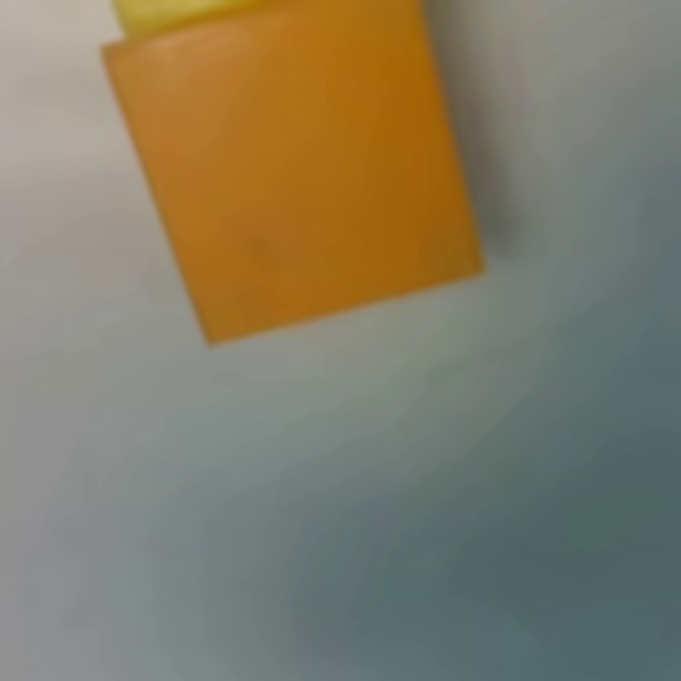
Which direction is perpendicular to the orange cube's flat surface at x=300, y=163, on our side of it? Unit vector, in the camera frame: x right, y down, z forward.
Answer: x=0.04, y=0.27, z=-0.96
